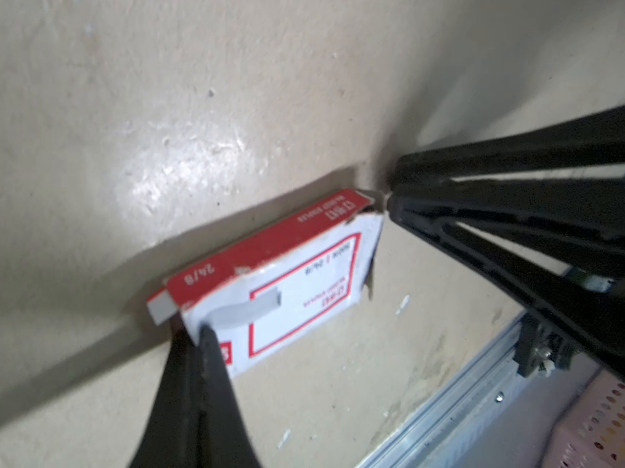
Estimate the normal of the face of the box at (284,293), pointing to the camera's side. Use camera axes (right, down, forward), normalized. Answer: x=0.68, y=0.48, z=-0.55
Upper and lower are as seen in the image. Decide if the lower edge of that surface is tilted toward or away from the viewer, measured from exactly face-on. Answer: Away.
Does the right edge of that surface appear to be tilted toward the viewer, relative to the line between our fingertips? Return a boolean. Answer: False
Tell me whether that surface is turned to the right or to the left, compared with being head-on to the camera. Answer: Right.
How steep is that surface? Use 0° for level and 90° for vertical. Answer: 3°.
